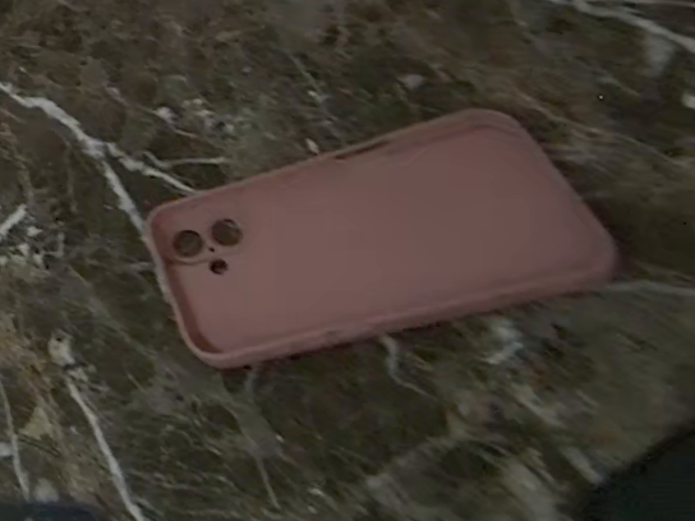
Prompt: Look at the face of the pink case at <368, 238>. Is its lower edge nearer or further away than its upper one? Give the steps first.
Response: Normal (right, down, forward): [-0.22, -0.47, -0.86]
Result: Nearer.

